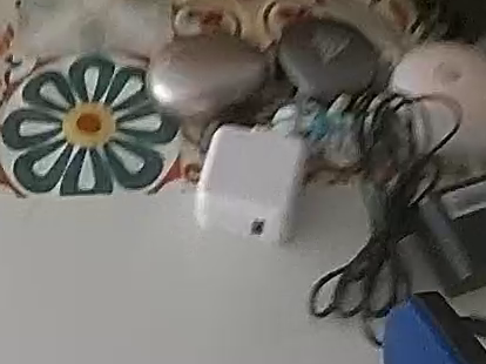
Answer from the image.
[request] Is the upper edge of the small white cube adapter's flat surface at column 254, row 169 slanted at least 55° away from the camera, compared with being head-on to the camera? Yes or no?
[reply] No
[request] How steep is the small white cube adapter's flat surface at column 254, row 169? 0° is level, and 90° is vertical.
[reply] 4°
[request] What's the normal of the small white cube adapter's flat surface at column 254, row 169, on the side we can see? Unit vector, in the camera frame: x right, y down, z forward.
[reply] [0.00, -0.54, -0.84]
